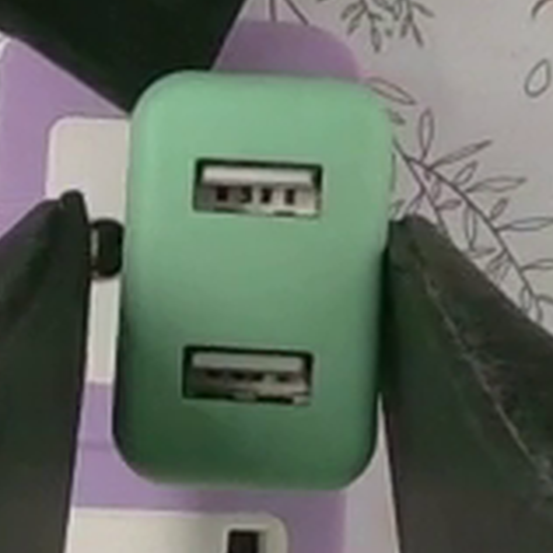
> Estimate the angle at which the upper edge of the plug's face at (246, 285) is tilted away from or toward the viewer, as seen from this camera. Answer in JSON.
{"direction": "toward", "degrees": 6}
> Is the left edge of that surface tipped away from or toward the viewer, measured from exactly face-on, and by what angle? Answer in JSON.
{"direction": "away", "degrees": 2}
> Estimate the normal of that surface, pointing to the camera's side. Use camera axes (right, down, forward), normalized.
[-0.01, 0.10, -0.99]
